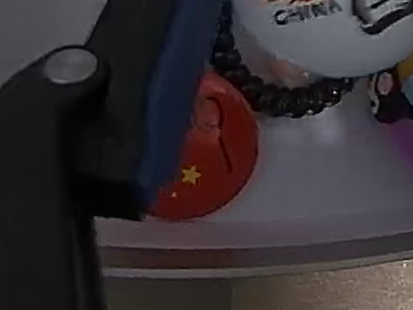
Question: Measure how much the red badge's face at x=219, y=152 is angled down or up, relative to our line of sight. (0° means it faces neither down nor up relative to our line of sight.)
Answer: 7° down

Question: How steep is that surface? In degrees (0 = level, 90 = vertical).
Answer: 4°

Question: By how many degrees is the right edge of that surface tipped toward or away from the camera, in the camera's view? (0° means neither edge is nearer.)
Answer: 16° away from the camera

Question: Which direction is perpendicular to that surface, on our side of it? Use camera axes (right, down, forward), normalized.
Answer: [0.25, 0.12, -0.96]

